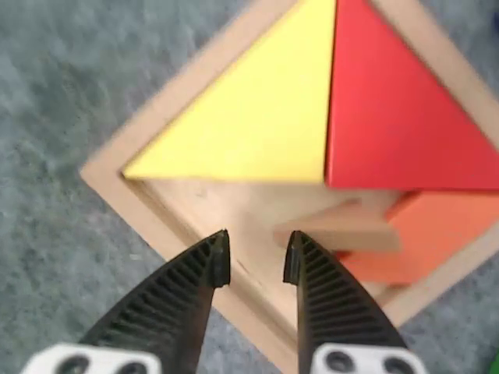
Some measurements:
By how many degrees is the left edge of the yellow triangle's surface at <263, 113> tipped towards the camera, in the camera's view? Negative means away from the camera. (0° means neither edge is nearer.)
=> -2
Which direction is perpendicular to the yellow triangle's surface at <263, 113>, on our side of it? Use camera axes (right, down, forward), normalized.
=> x=-0.07, y=0.17, z=-0.98
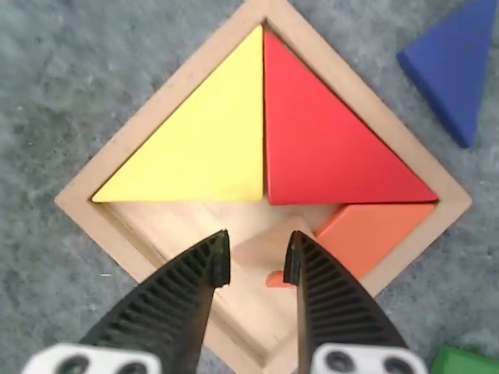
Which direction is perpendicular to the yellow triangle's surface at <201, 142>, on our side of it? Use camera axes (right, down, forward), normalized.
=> x=-0.05, y=0.06, z=-1.00
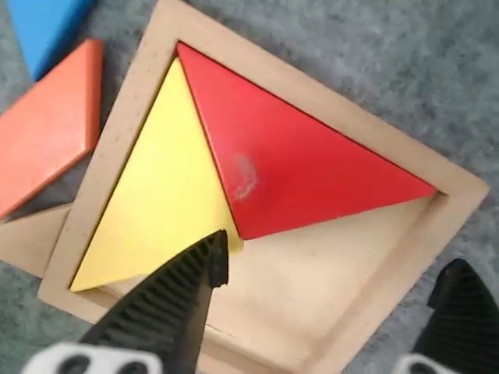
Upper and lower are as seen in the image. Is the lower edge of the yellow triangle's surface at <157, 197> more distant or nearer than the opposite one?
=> More distant
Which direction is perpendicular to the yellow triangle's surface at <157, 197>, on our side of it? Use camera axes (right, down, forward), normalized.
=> x=-0.03, y=0.36, z=-0.93
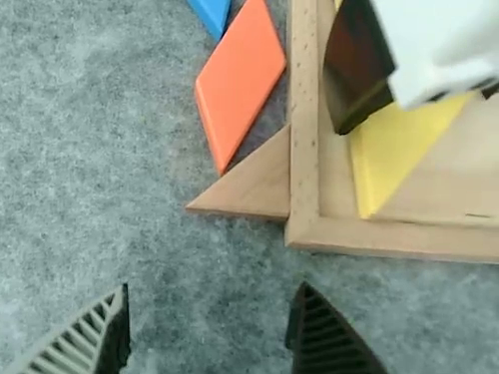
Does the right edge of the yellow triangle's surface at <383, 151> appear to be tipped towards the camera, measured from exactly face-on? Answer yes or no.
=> Yes
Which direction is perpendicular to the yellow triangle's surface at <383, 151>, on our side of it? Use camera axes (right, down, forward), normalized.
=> x=-0.93, y=0.06, z=-0.35
